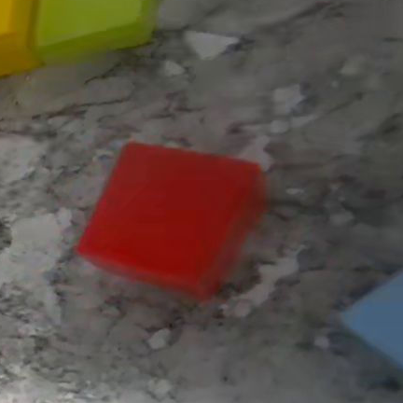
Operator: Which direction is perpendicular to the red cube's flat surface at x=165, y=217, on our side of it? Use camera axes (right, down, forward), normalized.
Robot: [-0.14, -0.26, -0.95]
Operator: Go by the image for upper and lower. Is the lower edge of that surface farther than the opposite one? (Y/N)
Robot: N
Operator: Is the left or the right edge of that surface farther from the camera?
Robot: left
